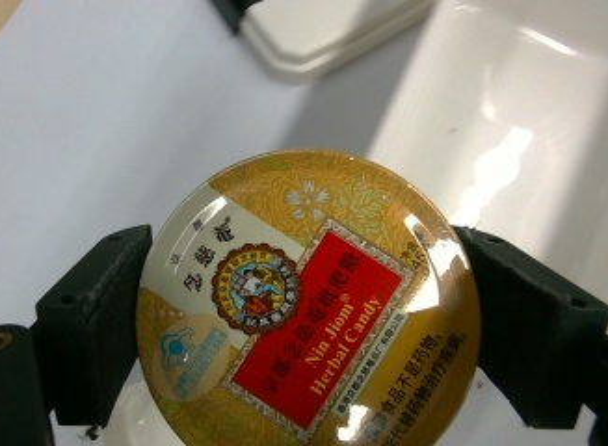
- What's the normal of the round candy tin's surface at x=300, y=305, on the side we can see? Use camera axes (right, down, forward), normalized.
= (0.04, -0.05, -1.00)
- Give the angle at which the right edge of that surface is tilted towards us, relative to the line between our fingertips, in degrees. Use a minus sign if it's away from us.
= 3
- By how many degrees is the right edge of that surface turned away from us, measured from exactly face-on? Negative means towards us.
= 2
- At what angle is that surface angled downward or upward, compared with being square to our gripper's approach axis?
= 20 degrees upward
